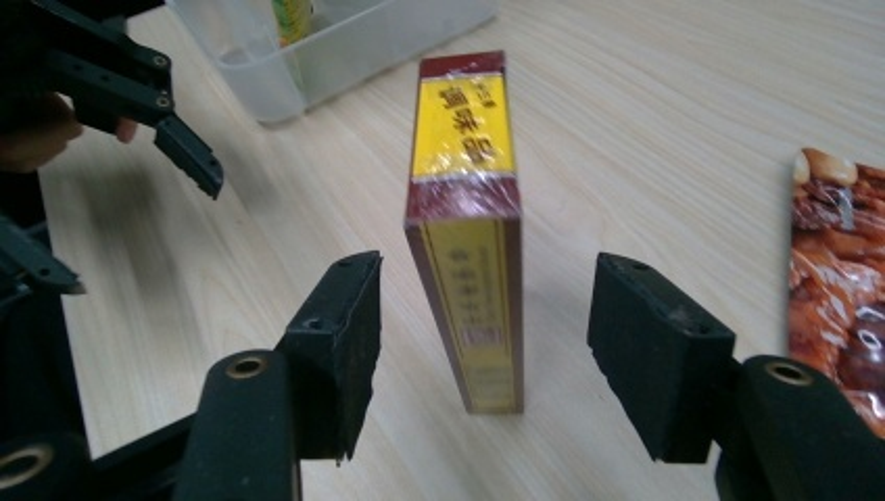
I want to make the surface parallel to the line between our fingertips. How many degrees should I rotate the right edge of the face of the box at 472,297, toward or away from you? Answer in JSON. {"turn": "away", "degrees": 2}
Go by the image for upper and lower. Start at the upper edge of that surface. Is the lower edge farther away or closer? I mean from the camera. farther away
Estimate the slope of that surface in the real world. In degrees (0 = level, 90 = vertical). 88°
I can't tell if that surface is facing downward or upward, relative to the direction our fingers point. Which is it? down
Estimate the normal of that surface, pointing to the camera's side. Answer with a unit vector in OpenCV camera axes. (-0.03, 0.78, -0.62)
